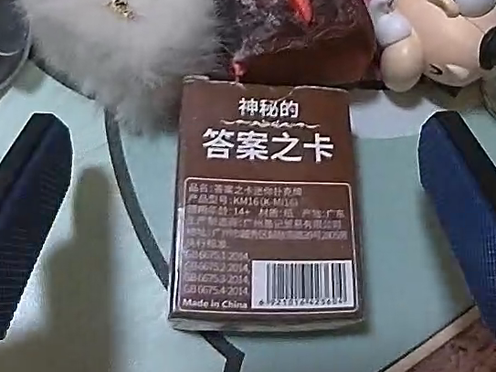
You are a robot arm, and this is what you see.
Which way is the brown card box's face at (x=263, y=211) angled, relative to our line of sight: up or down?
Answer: Up.
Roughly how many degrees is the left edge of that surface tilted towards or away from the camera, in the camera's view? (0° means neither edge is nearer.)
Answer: Towards by 7°.
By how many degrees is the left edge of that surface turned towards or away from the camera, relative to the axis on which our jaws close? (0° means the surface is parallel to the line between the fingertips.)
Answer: Towards by 4°.
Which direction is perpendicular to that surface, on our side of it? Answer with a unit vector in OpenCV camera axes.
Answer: [0.09, -0.30, -0.95]
